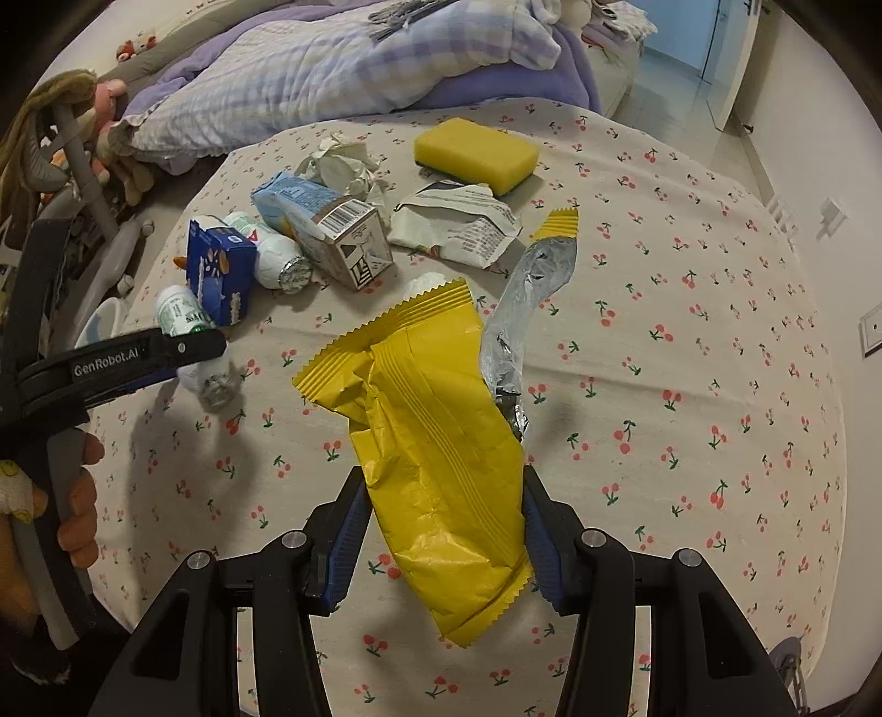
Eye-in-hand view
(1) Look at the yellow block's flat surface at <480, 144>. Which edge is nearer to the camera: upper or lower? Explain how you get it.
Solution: Normal (right, down, forward): [-0.04, -0.34, -0.94]
Result: The lower edge
